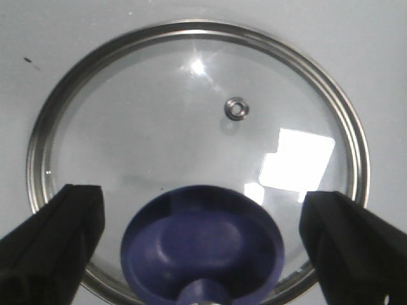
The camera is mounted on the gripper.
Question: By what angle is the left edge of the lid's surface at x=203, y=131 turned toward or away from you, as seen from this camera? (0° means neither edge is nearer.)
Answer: toward me by 1°

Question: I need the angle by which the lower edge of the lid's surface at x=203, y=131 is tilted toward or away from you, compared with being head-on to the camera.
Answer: away from me by 17°

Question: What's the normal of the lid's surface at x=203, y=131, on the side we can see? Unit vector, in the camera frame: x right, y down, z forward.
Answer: [0.02, 0.36, -0.93]

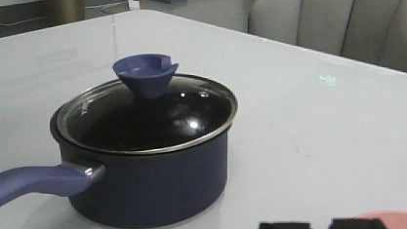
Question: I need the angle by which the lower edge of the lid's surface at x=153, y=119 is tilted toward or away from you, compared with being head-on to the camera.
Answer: toward me by 61°

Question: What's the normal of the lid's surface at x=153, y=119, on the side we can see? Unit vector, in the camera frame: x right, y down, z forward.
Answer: [0.01, -0.88, -0.48]

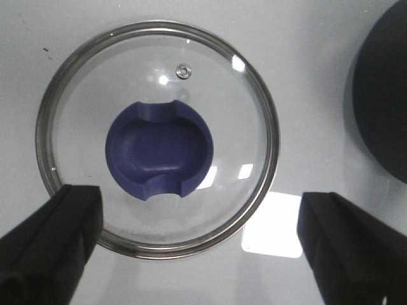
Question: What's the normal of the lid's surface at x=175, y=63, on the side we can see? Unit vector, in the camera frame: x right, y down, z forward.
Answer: [0.10, 0.11, -0.99]

